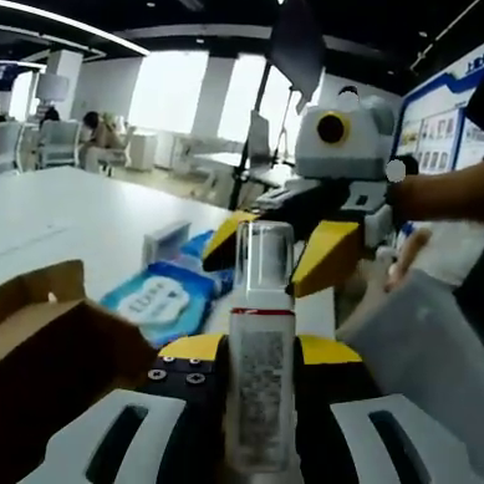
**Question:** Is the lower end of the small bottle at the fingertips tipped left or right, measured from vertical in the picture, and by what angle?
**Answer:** Left by 1°.

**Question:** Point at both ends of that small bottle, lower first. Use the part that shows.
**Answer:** (261, 473) and (264, 221)

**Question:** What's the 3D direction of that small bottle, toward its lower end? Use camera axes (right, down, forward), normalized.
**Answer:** (-0.05, 0.92, -0.39)

